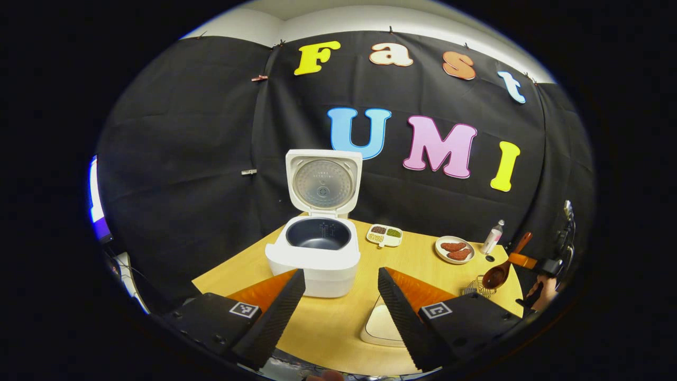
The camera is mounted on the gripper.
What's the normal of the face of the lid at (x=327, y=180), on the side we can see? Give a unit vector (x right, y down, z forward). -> [-0.07, 0.50, -0.86]
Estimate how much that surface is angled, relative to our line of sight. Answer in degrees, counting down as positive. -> 27
